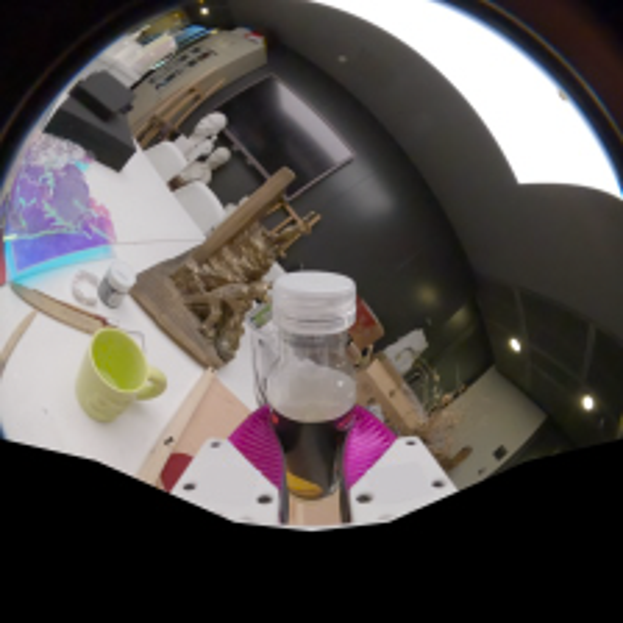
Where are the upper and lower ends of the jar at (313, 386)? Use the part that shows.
(314, 271) and (313, 499)
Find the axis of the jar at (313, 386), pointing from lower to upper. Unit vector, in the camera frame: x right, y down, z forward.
(0.00, -0.97, -0.25)
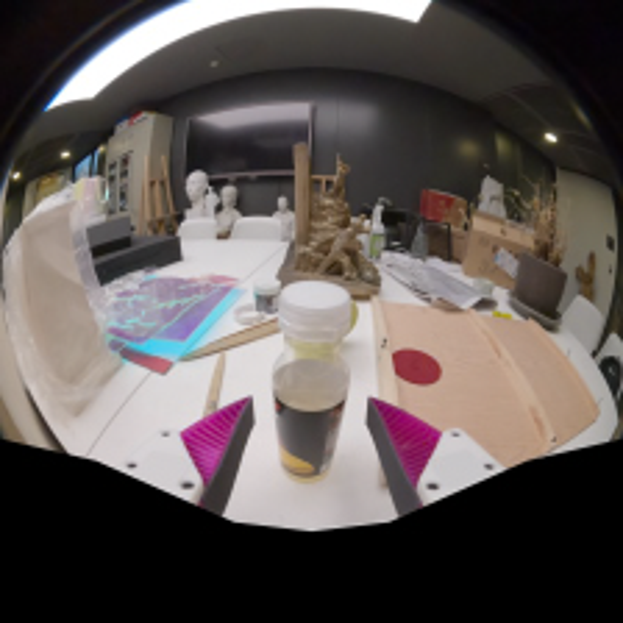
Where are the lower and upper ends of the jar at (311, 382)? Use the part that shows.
(303, 480) and (318, 281)
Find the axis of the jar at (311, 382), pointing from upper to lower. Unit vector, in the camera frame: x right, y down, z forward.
(-0.06, 0.93, 0.37)
